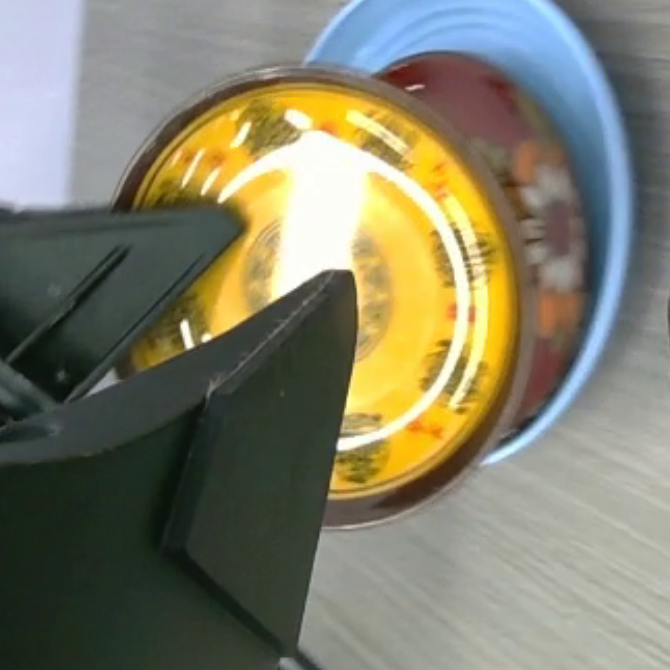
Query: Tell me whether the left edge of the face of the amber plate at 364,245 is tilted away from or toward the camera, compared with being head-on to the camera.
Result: away
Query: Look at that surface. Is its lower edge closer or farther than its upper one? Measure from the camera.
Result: farther
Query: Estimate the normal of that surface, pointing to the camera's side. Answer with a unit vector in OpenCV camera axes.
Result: x=-0.46, y=0.28, z=-0.84
